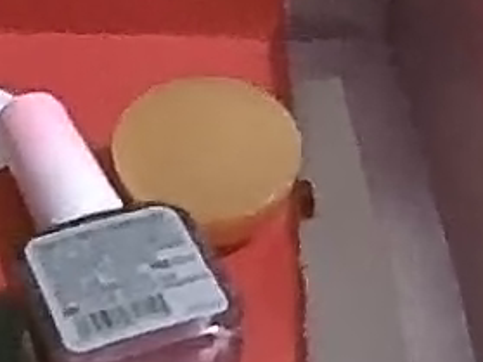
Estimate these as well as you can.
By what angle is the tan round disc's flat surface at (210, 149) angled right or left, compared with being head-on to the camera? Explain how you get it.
Normal (right, down, forward): [0.01, -0.64, -0.77]
Result: 2° left

